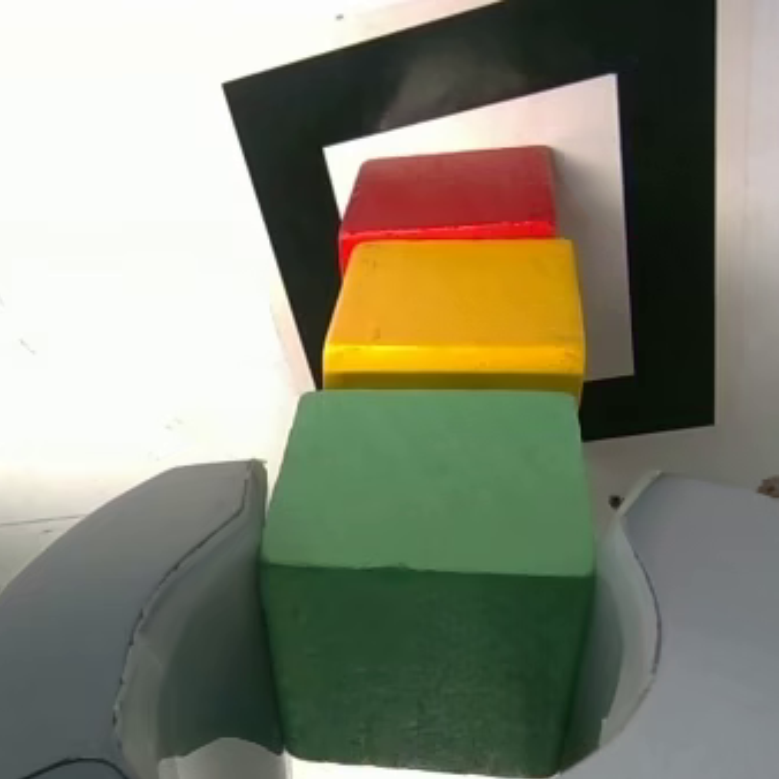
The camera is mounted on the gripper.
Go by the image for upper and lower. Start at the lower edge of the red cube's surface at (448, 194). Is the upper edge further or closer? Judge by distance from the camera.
Further
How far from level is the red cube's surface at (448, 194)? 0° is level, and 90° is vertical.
88 degrees
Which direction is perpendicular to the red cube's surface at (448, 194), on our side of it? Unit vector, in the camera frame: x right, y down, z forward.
[-0.08, -0.83, -0.55]
